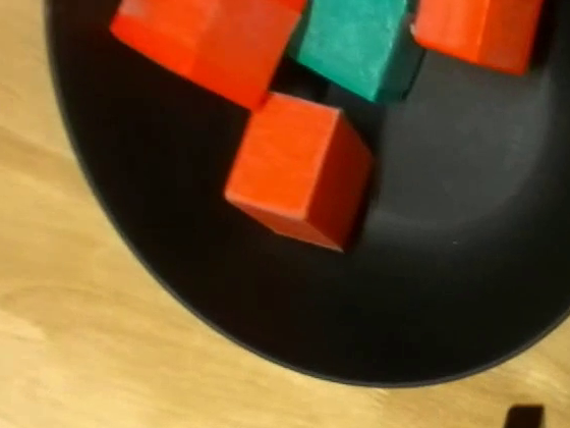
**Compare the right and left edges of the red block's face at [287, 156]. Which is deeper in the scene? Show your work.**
Normal (right, down, forward): (-0.34, -0.34, -0.88)
Result: Left

